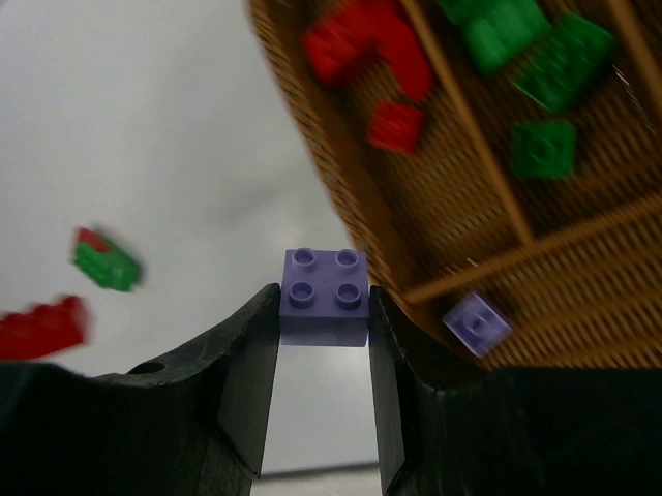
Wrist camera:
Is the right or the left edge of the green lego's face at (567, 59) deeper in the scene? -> Left
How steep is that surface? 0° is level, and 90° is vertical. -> 8 degrees
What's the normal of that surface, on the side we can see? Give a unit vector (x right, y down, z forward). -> x=-0.61, y=0.08, z=-0.79
